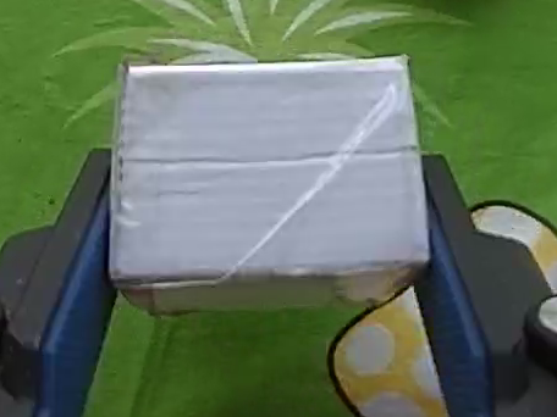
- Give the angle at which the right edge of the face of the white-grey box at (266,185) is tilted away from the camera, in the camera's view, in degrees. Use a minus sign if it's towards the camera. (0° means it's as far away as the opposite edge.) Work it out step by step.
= Normal (right, down, forward): [0.00, -0.23, -0.97]
Result: -1
